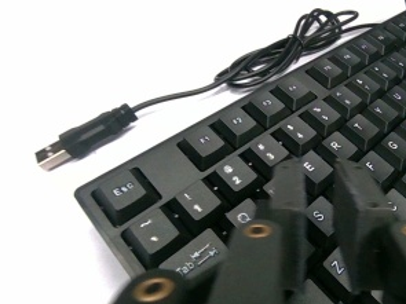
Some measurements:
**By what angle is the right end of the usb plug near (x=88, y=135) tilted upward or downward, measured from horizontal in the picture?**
30° up

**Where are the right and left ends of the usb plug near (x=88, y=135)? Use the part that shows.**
(x=132, y=111) and (x=39, y=164)

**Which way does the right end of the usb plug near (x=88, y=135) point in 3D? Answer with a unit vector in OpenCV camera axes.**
[0.79, -0.58, 0.20]

